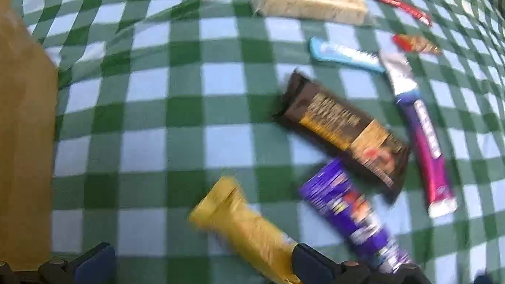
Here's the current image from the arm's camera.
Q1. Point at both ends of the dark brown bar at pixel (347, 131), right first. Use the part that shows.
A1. (408, 181) and (282, 87)

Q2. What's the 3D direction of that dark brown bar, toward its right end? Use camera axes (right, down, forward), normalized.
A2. x=0.82, y=0.55, z=-0.16

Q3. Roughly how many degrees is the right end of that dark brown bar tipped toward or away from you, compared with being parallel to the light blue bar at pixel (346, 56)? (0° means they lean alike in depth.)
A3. Toward by 19 deg

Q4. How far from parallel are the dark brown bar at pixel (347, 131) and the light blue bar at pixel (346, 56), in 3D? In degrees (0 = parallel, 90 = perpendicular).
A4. 32 deg

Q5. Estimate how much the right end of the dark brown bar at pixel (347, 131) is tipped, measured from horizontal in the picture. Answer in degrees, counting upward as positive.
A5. -37

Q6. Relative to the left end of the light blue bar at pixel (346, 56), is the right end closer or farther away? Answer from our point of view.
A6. Farther away

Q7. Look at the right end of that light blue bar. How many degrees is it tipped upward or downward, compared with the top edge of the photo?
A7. Down by 14 deg

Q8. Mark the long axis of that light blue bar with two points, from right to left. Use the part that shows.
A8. (385, 67) and (307, 47)

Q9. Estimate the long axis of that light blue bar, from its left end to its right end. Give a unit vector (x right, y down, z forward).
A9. x=0.99, y=0.11, z=0.10

